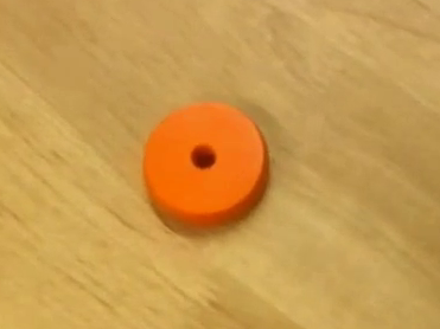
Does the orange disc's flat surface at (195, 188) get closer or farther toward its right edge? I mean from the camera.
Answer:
Closer.
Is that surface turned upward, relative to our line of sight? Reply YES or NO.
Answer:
YES
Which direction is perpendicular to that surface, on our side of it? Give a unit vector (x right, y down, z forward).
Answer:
[-0.11, -0.35, -0.93]
